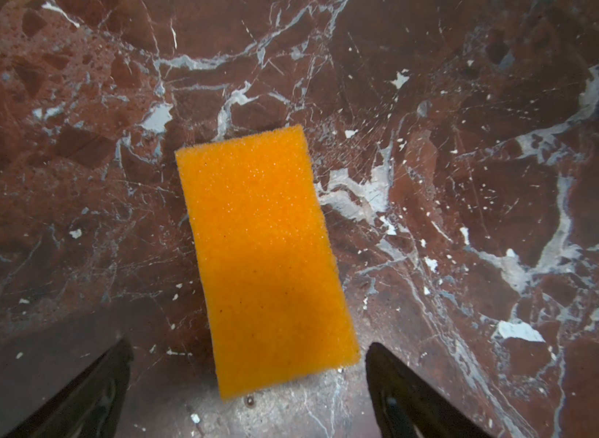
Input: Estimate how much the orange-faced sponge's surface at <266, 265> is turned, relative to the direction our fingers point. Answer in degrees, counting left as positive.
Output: -3
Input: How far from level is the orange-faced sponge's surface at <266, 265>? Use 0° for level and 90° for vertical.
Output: 2 deg
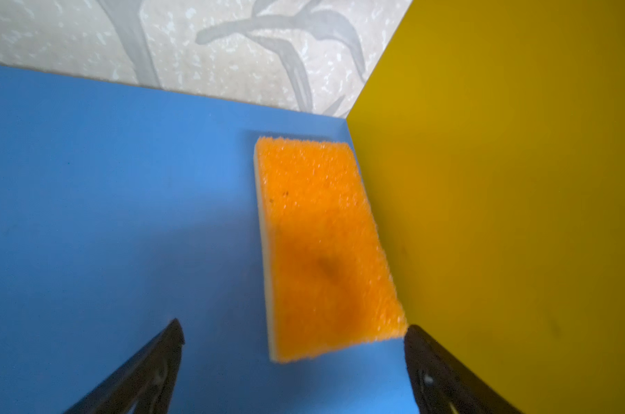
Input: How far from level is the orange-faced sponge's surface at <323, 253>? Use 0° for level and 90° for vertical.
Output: 1 deg
